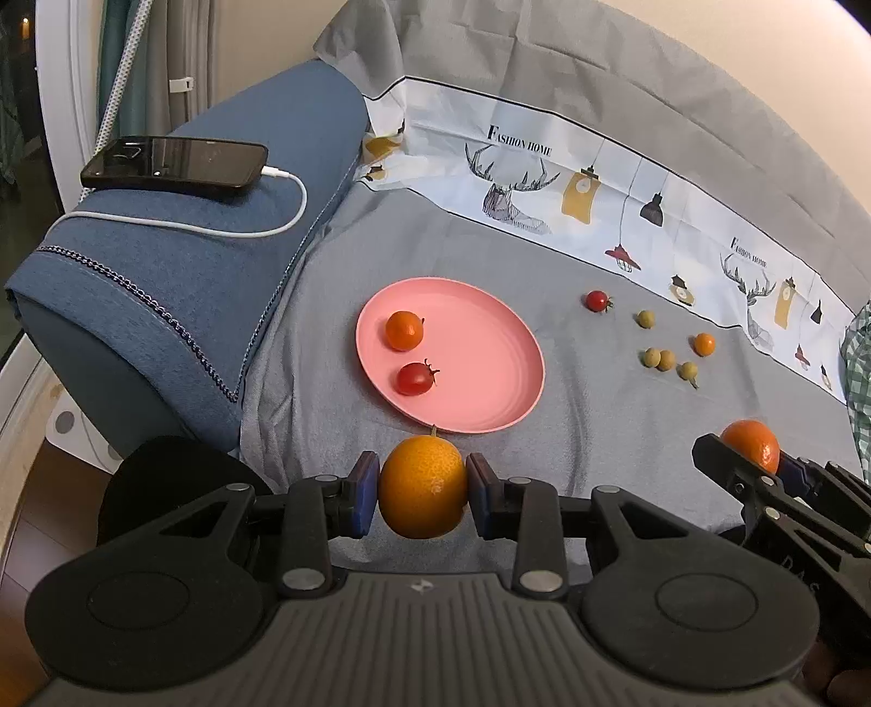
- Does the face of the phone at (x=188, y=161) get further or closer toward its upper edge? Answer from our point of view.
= Further
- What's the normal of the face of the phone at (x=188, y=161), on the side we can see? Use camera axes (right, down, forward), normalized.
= x=0.35, y=-0.55, z=-0.75
